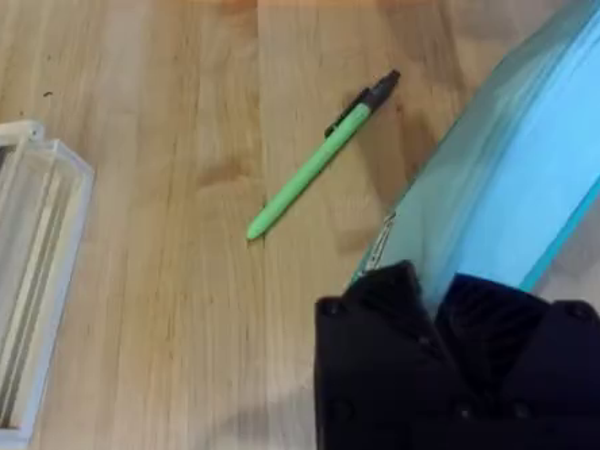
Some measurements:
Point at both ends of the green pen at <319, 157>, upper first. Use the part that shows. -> <395, 70> and <248, 239>
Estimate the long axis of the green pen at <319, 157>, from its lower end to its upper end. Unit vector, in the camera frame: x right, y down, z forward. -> x=0.64, y=-0.75, z=0.18
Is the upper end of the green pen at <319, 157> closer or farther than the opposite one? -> farther
